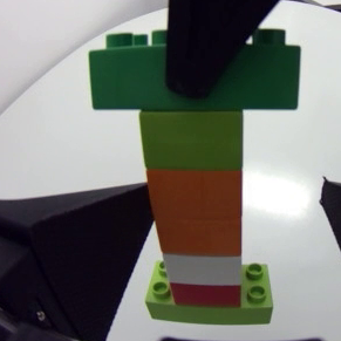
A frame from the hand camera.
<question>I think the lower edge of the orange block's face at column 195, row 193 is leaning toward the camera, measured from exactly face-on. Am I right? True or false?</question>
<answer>False</answer>
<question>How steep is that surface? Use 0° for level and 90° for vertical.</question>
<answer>62°</answer>
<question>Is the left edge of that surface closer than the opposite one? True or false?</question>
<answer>False</answer>
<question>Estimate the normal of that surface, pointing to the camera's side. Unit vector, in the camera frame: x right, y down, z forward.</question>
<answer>x=-0.22, y=0.45, z=-0.87</answer>
